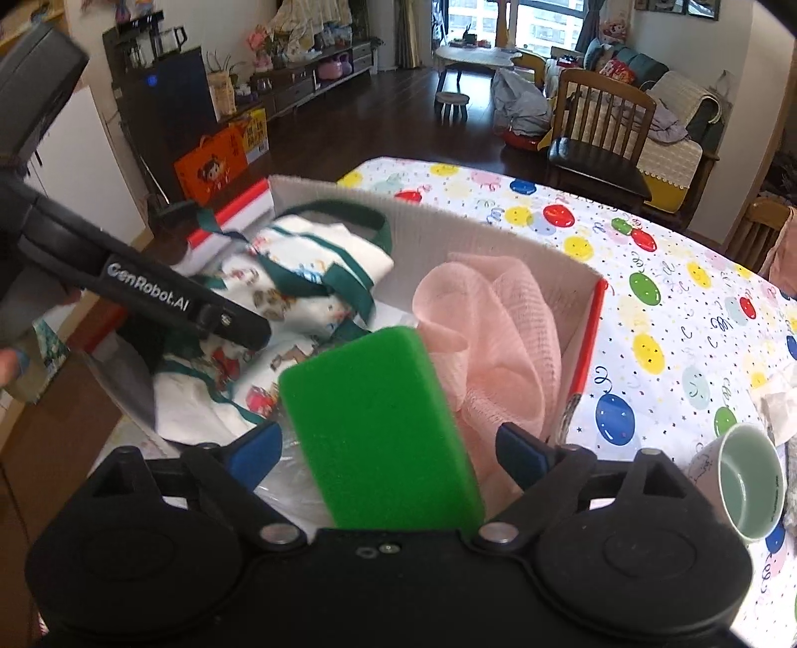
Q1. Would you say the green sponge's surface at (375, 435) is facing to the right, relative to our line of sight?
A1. No

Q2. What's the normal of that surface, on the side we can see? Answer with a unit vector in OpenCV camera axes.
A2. [-0.15, -0.29, -0.94]

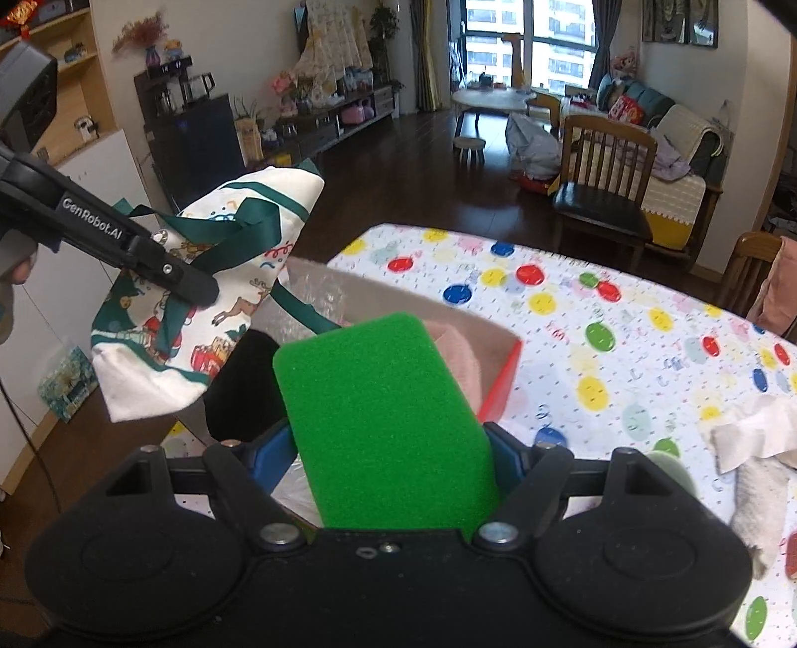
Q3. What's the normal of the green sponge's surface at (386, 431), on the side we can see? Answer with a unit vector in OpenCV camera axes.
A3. [0.00, -0.56, -0.83]

